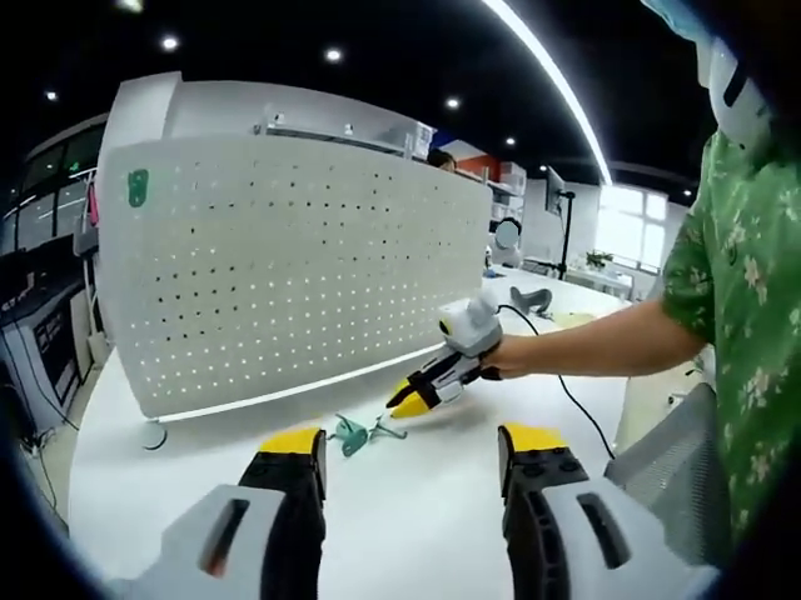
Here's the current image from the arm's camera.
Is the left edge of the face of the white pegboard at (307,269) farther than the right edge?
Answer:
nope
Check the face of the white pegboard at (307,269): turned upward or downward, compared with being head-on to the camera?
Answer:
down
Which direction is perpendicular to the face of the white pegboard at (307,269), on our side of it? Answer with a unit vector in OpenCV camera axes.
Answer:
(0.63, 0.27, -0.73)
